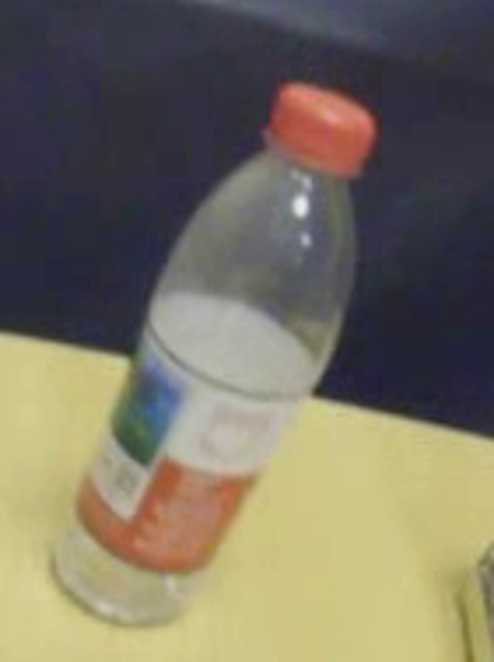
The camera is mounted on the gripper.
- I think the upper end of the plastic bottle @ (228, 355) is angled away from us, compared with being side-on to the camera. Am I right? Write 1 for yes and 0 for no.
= 0
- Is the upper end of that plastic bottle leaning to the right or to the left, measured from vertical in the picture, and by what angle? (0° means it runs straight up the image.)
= 23 degrees right
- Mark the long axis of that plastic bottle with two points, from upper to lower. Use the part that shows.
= (327, 88) and (101, 615)
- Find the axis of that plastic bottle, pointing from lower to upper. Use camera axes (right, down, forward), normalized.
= (0.36, -0.87, -0.35)
